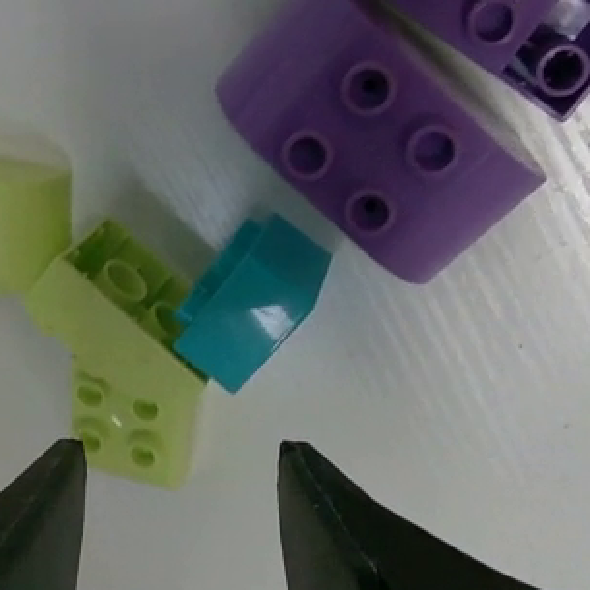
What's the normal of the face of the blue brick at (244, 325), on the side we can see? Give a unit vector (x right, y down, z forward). x=-0.13, y=0.37, z=-0.92
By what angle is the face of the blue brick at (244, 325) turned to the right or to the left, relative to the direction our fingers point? left by 16°
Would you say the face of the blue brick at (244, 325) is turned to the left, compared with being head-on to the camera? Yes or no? yes
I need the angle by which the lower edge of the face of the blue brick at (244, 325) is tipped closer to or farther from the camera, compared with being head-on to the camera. farther by 24°
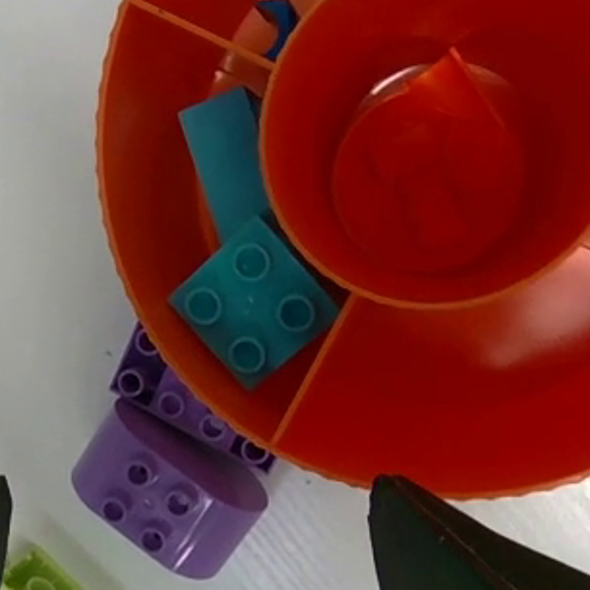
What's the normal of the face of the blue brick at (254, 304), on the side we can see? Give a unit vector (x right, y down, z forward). x=-0.11, y=0.09, z=-0.99
